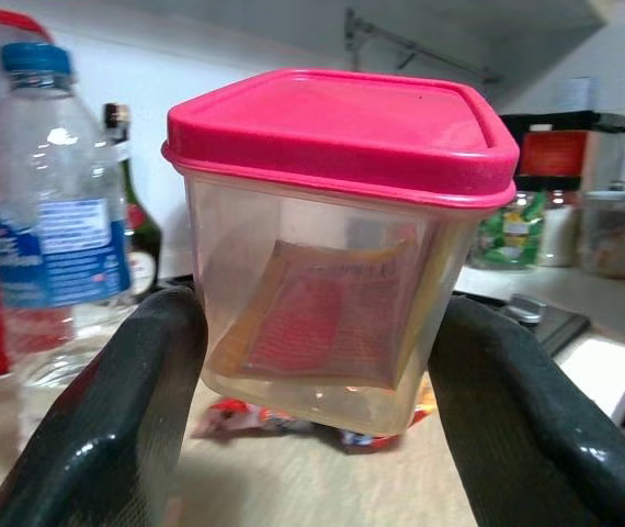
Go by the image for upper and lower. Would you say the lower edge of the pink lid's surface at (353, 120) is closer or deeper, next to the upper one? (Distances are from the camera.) closer
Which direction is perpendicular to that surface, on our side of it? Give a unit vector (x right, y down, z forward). [0.09, -0.87, -0.48]
